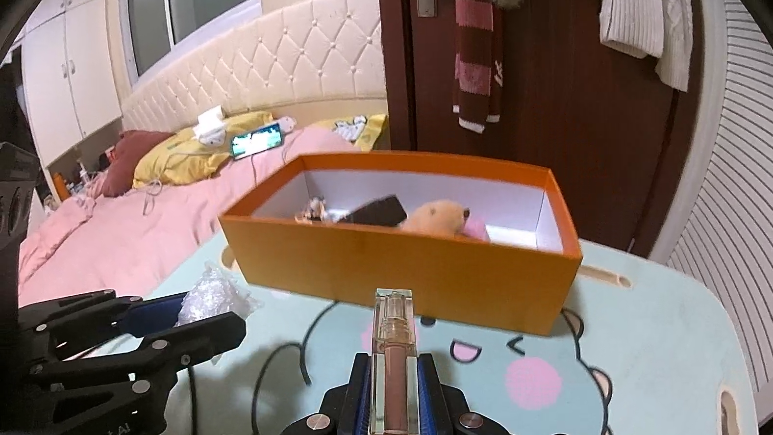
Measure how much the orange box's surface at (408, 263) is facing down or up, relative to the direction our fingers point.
33° down.

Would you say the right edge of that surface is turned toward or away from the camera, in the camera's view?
Toward the camera.

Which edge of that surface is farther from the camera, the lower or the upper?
The lower edge.

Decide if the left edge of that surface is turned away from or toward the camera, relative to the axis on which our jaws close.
Away from the camera.

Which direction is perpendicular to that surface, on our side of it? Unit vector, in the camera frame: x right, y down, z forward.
(-0.29, 0.54, -0.79)

